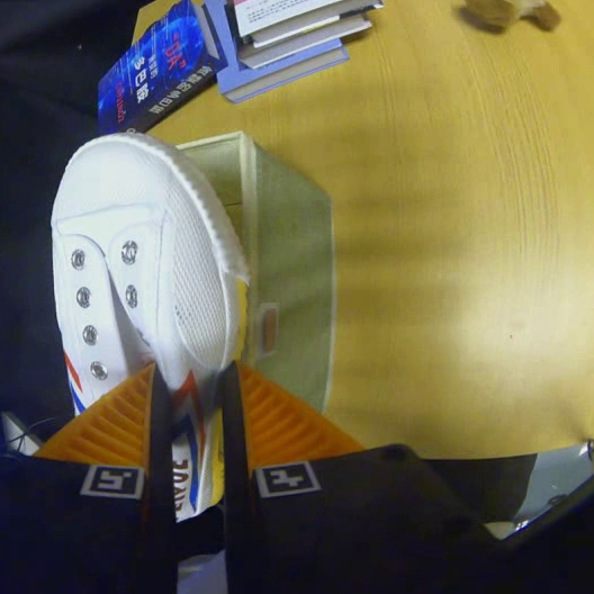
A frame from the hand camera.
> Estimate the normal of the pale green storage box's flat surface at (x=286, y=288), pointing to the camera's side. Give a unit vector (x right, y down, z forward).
x=0.93, y=0.03, z=-0.37
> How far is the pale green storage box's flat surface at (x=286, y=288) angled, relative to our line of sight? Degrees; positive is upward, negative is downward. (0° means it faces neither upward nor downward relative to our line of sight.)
-4
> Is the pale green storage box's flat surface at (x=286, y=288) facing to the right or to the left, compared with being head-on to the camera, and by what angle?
67 degrees right.
